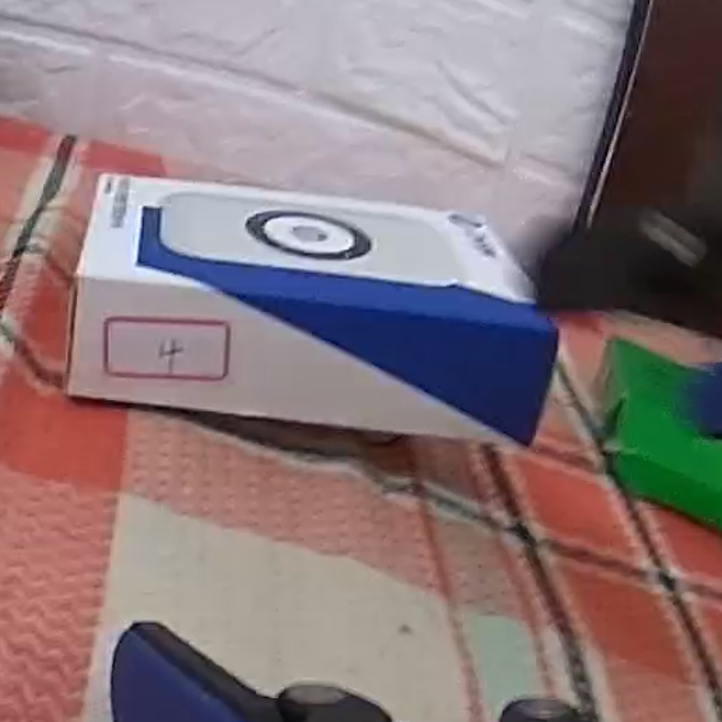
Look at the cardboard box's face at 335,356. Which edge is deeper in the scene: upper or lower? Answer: Lower.
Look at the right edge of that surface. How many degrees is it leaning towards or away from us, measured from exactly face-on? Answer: Away by 9 degrees.
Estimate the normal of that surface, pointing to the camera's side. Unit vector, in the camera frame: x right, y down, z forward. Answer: x=0.17, y=0.36, z=-0.92
